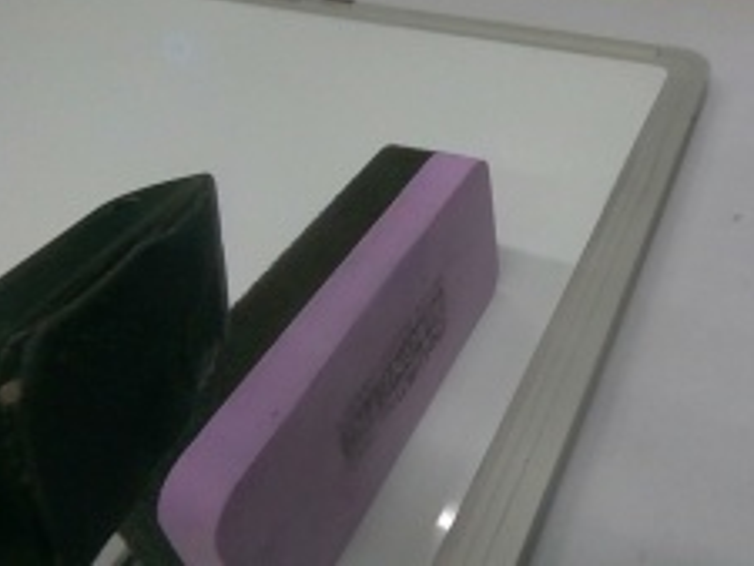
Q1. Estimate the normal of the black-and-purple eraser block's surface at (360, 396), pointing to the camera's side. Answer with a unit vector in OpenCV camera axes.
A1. x=0.84, y=0.23, z=-0.49

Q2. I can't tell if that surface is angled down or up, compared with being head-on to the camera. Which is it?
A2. down

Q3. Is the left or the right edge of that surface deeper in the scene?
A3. right

